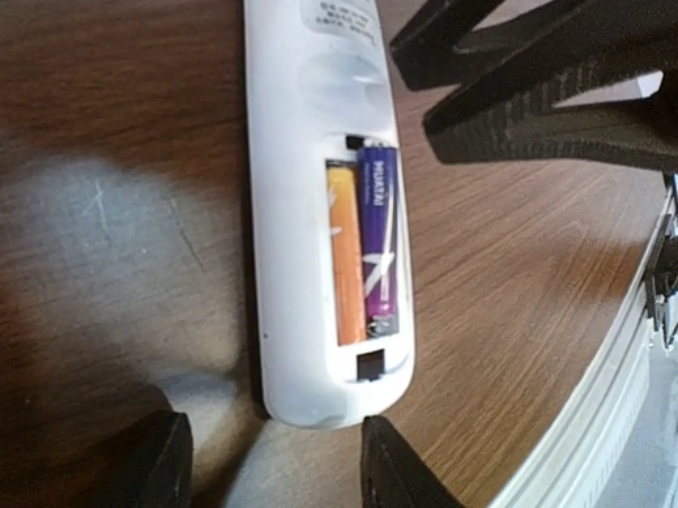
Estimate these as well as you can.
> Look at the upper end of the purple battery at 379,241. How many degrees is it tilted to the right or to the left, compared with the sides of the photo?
1 deg to the left
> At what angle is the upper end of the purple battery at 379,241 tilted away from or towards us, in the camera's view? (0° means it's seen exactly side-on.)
2 deg towards us
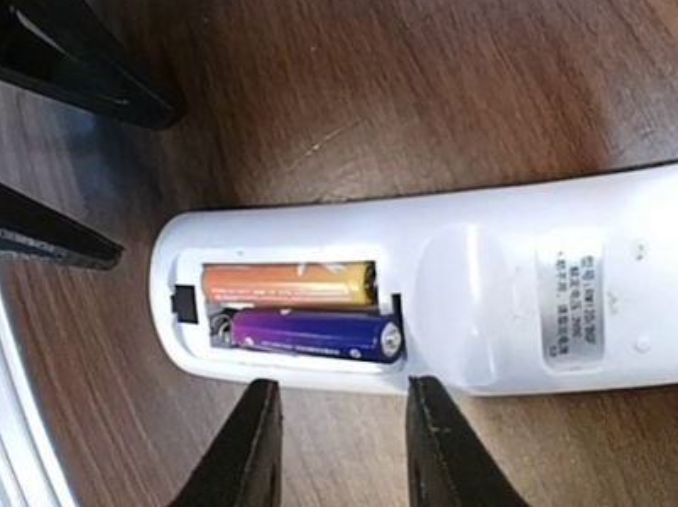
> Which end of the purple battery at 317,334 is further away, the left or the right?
The left end
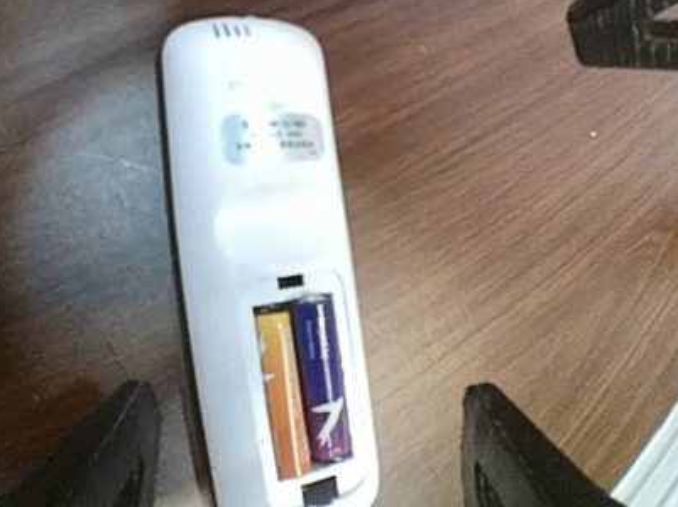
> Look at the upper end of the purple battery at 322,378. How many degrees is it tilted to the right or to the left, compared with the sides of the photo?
7 deg to the left
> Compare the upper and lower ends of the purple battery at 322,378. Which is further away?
The lower end
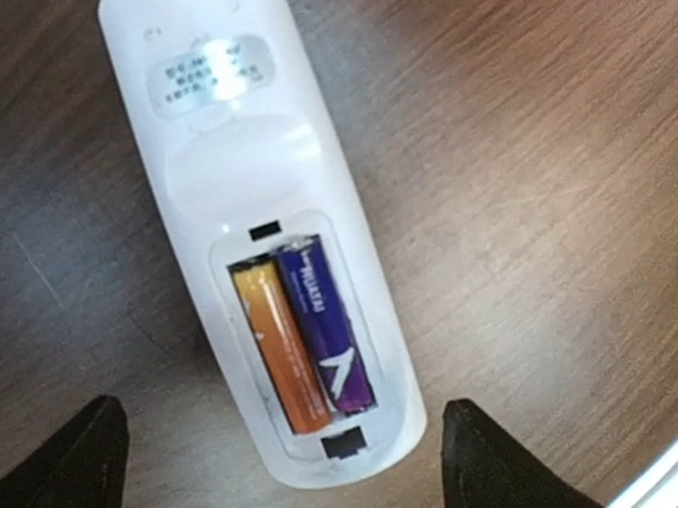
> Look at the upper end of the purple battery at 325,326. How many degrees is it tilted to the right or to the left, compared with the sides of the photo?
20 deg to the left
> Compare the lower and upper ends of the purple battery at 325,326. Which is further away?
The lower end
